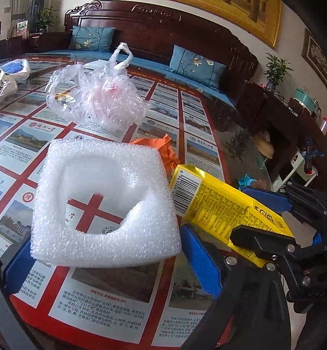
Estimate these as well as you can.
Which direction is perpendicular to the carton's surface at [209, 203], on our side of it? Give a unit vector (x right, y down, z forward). x=-0.37, y=0.27, z=-0.89
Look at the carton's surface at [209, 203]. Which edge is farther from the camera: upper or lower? The lower edge.
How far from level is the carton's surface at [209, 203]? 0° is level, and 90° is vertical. 74 degrees.
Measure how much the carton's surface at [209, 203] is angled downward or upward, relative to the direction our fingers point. 7 degrees downward.
